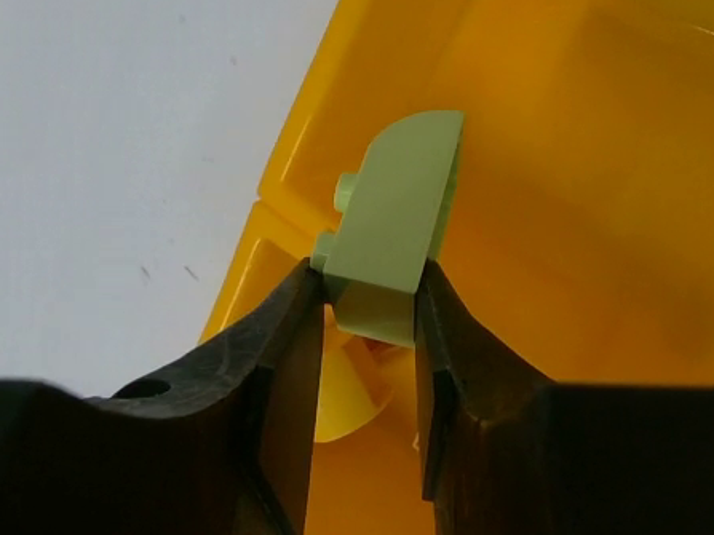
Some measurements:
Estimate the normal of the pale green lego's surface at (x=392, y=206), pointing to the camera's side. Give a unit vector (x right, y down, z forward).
[-0.14, -0.40, -0.91]
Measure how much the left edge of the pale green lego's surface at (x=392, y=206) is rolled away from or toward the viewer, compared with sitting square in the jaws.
5 degrees away.
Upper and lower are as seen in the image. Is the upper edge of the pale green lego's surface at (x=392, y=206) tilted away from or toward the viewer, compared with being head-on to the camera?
Away.
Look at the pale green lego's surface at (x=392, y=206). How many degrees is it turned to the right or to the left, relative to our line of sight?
6 degrees left.
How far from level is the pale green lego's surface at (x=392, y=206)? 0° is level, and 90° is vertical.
43 degrees.
